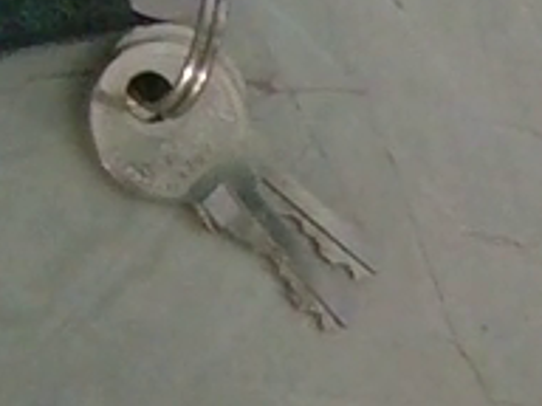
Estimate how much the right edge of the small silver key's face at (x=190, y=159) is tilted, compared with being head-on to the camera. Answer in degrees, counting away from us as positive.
33
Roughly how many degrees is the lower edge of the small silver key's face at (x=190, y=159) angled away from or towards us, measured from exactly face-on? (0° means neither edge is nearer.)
0 deg
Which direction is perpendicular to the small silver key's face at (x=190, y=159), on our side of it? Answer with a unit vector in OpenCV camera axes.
[0.60, 0.03, -0.80]
